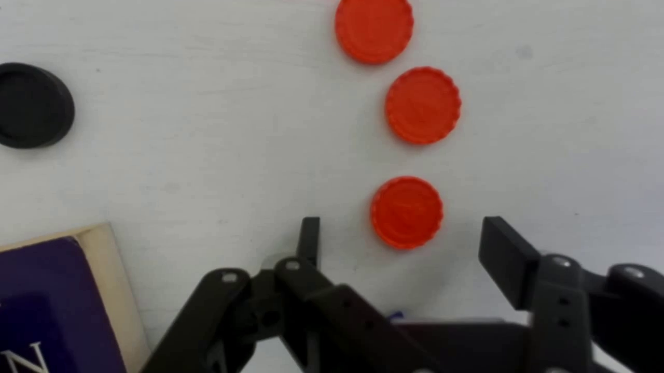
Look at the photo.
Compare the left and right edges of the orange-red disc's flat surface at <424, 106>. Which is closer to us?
Left.
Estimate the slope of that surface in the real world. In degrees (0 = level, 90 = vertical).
2°.
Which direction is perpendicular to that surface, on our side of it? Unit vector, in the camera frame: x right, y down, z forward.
[0.08, 0.10, -0.99]
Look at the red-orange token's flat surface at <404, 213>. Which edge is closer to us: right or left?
Left.
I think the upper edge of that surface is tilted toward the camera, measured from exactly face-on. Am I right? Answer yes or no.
Yes.
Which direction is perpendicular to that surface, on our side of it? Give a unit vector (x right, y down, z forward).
[0.08, 0.08, -0.99]
